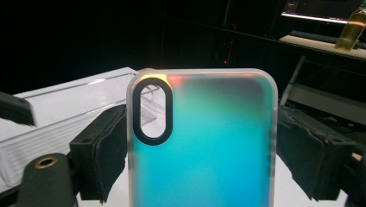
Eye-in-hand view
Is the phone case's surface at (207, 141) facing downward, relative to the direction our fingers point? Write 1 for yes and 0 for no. 0
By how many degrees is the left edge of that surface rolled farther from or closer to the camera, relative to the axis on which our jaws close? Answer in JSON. {"direction": "none", "degrees": 0}
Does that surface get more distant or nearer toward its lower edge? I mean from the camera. More distant.
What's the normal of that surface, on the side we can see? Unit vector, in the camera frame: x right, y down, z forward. (0.00, 0.07, -1.00)
